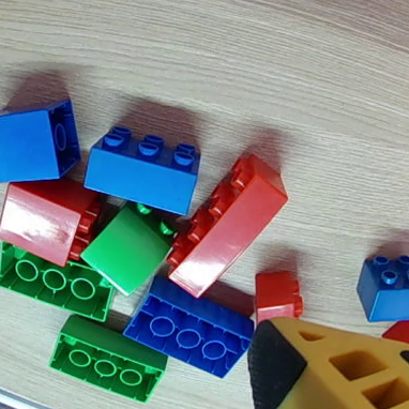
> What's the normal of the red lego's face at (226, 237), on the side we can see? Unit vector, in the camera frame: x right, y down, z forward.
[-0.04, 0.36, -0.93]
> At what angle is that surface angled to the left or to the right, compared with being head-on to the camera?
0 deg
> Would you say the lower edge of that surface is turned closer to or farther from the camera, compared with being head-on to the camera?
Farther
